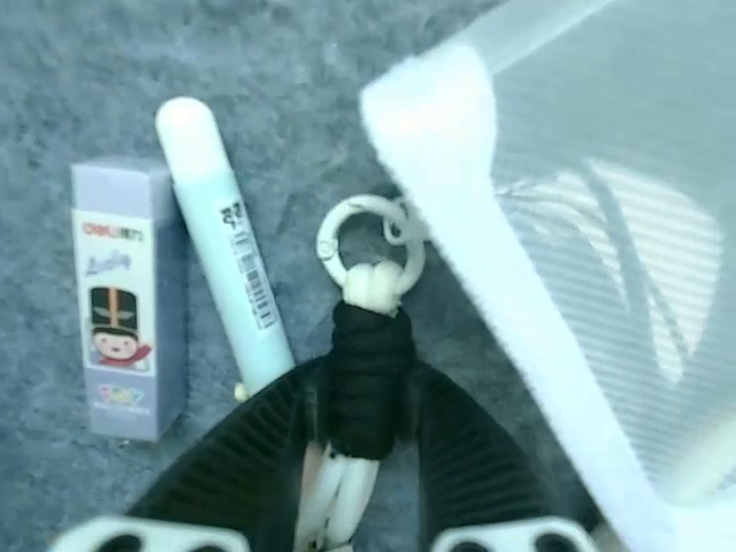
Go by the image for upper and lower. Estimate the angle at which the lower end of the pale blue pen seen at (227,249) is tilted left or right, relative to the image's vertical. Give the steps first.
Ends: lower (271,389); upper (178,97)
Result: Right by 18 degrees
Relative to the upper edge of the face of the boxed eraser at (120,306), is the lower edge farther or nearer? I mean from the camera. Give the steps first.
Normal (right, down, forward): x=-0.07, y=0.33, z=-0.94
Result: Farther
